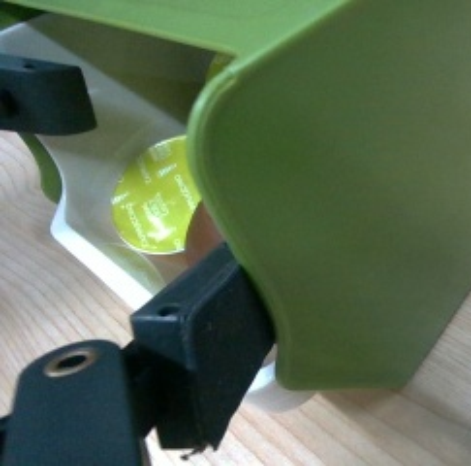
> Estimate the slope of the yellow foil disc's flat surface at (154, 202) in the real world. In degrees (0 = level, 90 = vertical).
18 deg
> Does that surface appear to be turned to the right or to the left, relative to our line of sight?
to the left
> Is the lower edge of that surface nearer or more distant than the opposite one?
nearer
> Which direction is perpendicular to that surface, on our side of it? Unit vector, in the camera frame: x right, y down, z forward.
(-0.45, -0.40, -0.80)
